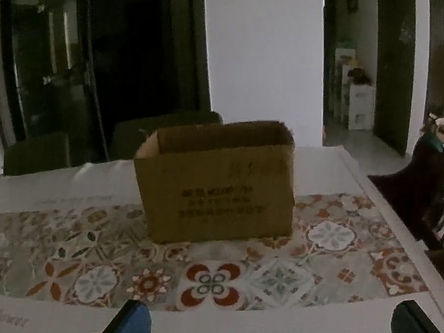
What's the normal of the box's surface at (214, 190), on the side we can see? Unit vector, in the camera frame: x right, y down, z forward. (-0.06, 0.40, -0.91)
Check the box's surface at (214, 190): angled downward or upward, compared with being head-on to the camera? down
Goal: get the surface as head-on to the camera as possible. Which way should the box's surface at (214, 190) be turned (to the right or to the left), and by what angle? turn it right by 5°
